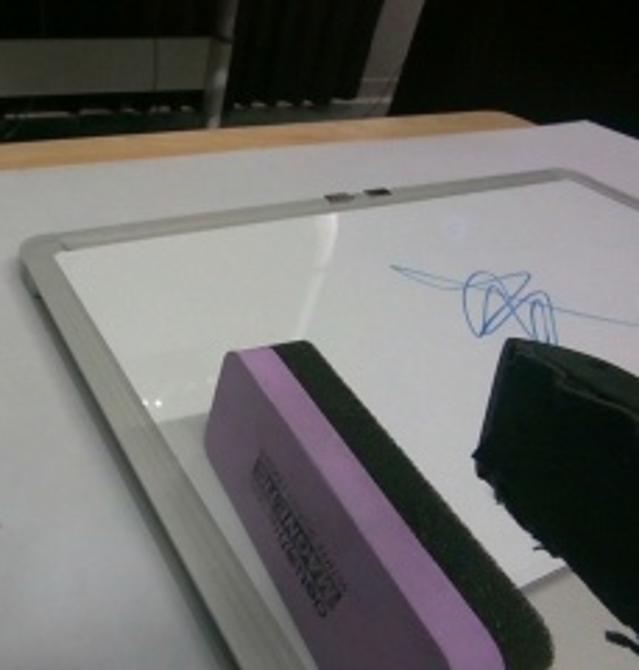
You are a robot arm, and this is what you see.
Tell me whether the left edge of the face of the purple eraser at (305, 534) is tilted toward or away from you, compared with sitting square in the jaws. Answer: away
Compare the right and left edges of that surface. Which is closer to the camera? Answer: right
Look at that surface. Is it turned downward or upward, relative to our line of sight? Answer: down
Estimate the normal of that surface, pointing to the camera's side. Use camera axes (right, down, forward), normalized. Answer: (-0.80, 0.08, -0.59)
